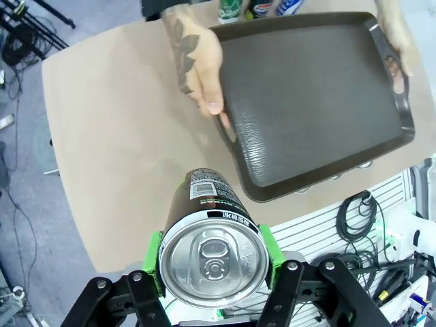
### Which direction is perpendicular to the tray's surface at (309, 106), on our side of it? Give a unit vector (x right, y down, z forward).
[0.06, 0.01, -1.00]

